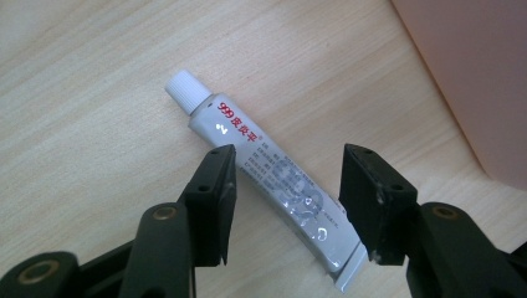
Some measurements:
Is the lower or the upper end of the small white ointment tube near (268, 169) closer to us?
the upper end
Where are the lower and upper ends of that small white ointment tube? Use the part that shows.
(366, 269) and (176, 74)
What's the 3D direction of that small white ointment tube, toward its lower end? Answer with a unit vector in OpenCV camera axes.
[0.68, 0.71, 0.20]
